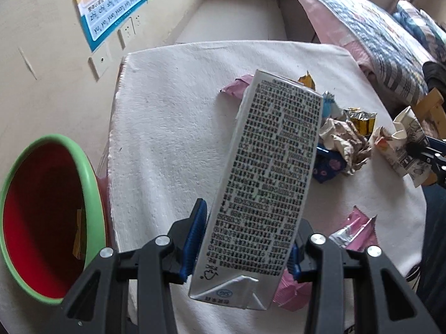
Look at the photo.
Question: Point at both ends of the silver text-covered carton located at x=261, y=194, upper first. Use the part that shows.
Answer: x=288, y=75 and x=225, y=310

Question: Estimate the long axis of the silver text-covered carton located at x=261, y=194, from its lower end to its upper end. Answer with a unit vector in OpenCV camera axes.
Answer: [0.28, -0.95, 0.14]

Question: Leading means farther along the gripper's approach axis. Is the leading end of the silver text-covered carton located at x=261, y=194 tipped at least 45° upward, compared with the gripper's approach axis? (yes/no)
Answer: Yes

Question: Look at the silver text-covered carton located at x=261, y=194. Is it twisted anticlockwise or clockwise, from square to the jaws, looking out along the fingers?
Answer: Clockwise

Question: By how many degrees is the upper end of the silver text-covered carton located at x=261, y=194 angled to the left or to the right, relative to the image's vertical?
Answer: 15° to the right

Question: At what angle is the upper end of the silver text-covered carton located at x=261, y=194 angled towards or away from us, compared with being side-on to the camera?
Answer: 5° away from us

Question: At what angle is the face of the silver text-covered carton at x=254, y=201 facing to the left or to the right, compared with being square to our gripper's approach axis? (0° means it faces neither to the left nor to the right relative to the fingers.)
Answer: 5° to the right

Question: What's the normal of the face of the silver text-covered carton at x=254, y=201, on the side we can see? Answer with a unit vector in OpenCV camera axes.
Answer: [0.01, -0.15, -0.99]

